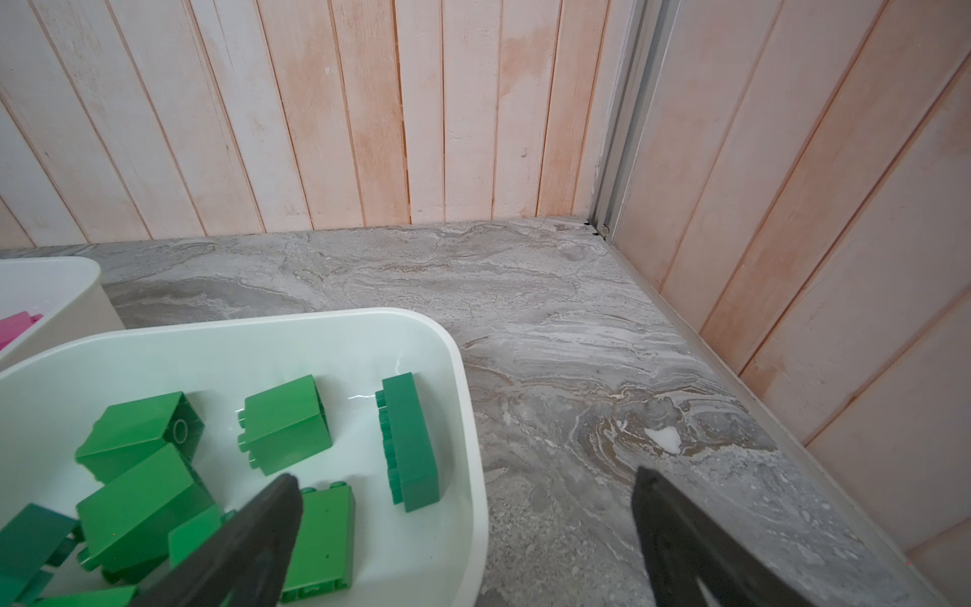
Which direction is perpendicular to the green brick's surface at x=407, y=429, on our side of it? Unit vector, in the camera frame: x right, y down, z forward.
x=0.02, y=-0.76, z=-0.65

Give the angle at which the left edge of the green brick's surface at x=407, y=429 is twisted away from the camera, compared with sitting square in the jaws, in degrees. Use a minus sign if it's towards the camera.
2

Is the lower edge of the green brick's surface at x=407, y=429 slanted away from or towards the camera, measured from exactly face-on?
towards

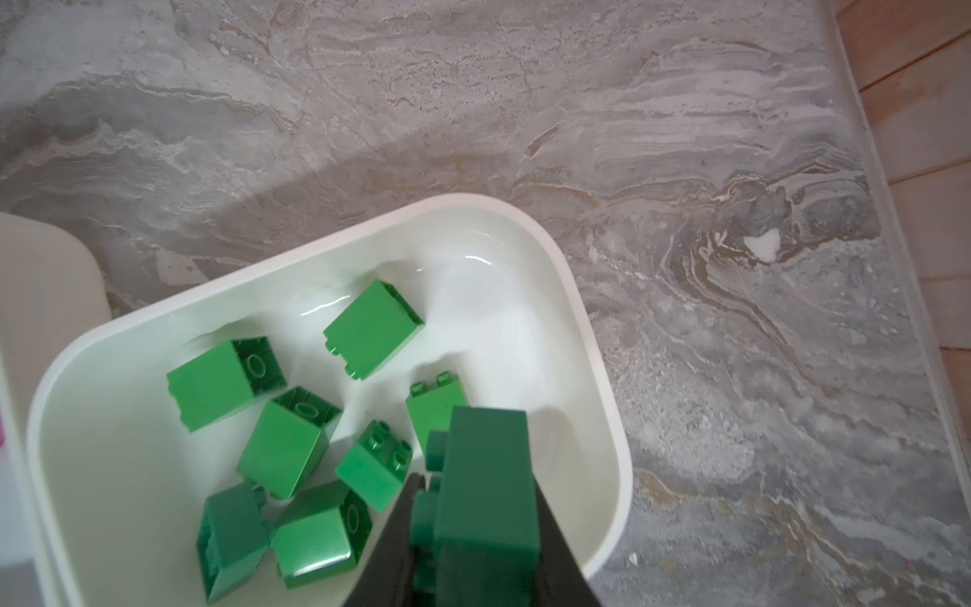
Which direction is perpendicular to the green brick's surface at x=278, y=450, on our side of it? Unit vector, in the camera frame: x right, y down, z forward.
x=0.09, y=-0.03, z=-1.00

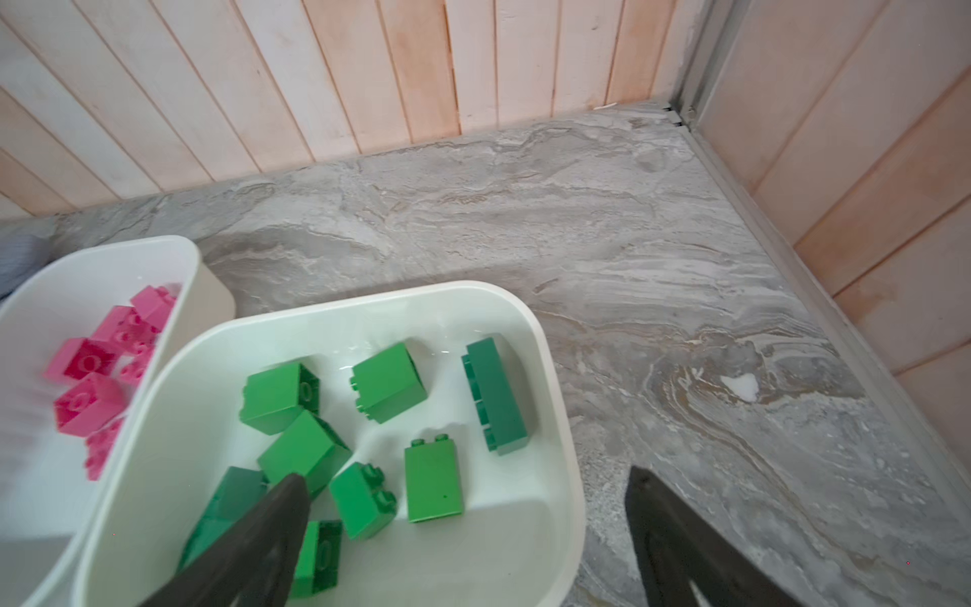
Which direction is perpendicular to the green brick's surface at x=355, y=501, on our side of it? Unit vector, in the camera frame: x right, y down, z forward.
x=-0.07, y=-0.46, z=-0.88

